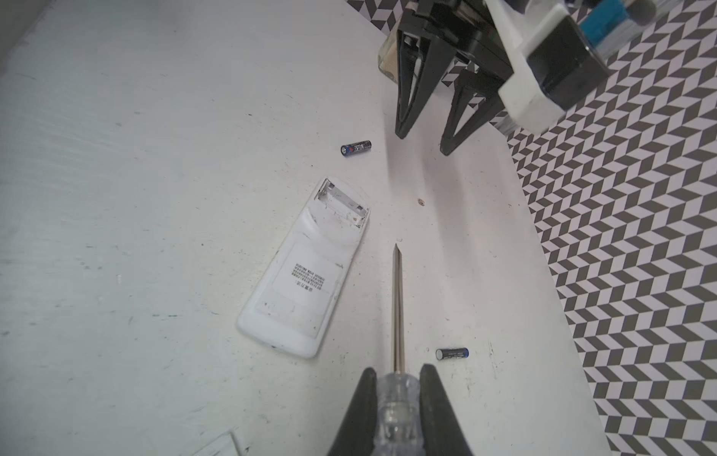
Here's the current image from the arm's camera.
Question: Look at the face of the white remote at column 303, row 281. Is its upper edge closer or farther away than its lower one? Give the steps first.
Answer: Normal (right, down, forward): (0.51, -0.46, -0.73)
Result: farther away

